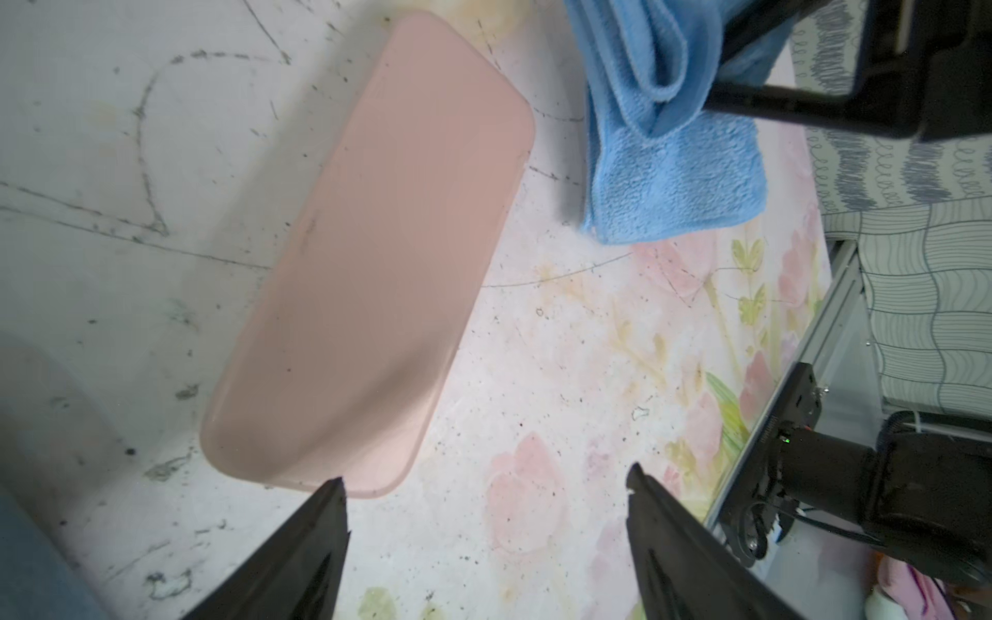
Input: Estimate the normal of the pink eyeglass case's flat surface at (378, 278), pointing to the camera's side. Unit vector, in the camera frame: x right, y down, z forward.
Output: [0.52, 0.07, -0.85]
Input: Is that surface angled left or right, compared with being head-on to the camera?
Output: Right
